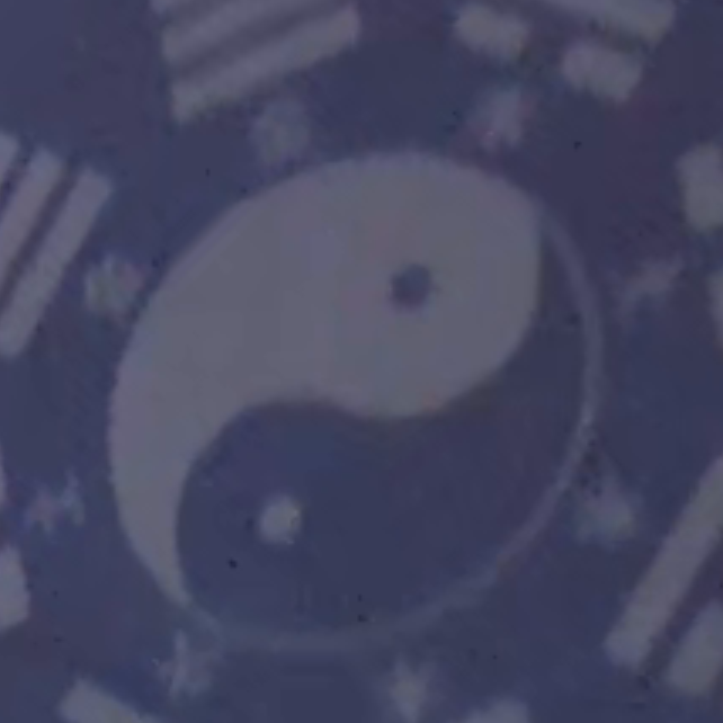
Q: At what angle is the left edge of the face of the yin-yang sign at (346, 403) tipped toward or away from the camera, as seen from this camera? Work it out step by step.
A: Normal (right, down, forward): (-0.21, -0.54, -0.82)
Result: 14° away
